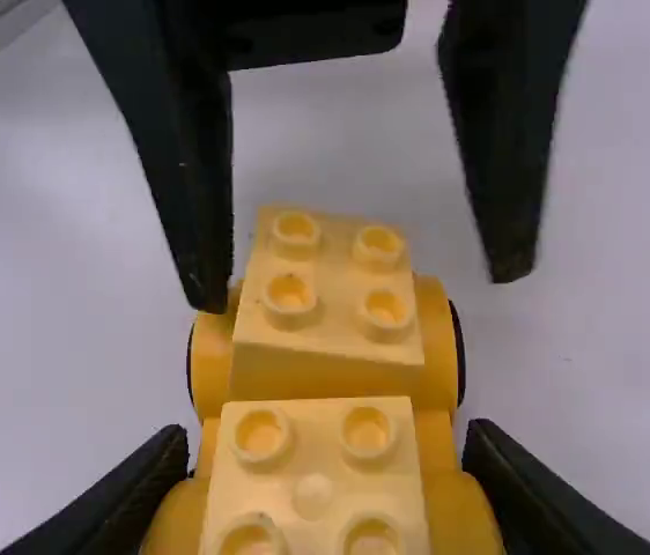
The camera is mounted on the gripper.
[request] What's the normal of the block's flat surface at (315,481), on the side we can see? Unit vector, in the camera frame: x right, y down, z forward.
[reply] [-0.07, -0.64, -0.77]
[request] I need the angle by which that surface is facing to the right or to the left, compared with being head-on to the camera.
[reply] 5° left
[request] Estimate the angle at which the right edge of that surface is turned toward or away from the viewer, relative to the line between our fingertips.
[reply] 3° toward
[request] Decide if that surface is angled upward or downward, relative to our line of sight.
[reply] Up
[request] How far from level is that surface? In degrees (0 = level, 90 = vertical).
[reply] 4°
